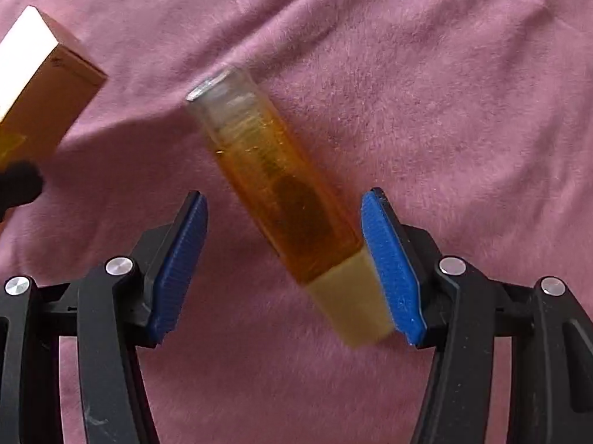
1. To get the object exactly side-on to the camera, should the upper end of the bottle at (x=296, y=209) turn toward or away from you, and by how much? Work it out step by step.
Ends: upper (x=213, y=76); lower (x=384, y=337)
Axis, lower to upper (right, down, forward): (-0.54, -0.84, -0.07)
Result: turn it away from me by 3°
